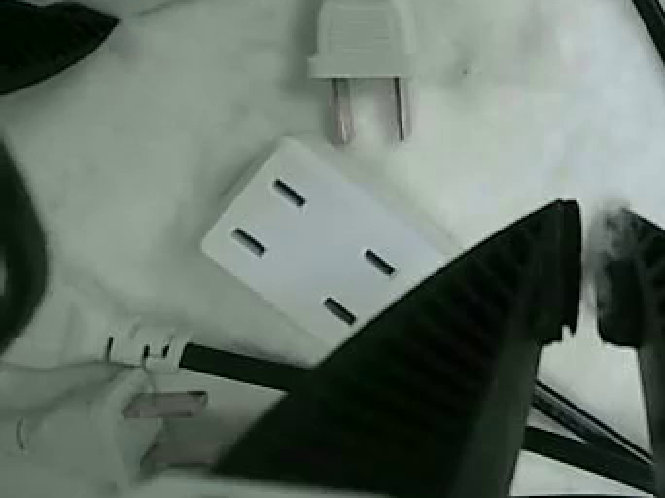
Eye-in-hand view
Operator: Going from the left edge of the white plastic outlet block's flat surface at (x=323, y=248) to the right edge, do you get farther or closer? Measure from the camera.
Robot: closer
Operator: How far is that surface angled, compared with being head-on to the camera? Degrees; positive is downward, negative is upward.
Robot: 8
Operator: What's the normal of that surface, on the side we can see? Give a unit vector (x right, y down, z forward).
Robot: x=-0.21, y=0.14, z=-0.97
